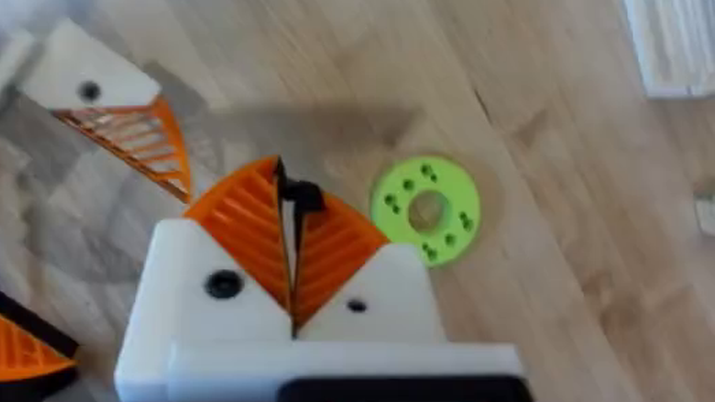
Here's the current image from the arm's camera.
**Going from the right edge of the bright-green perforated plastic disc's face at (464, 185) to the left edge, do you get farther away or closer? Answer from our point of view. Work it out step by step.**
Normal (right, down, forward): (0.21, 0.18, -0.96)
Result: Closer.

